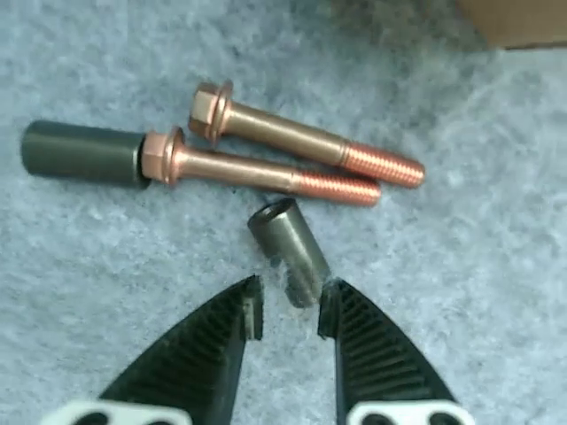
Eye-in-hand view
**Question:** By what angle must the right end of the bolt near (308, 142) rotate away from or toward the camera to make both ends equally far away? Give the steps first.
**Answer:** Ends: right (423, 178); left (191, 105)
Axis, left to right (right, down, forward): x=0.95, y=0.26, z=0.15
Result: Turn it toward the camera by 10 degrees

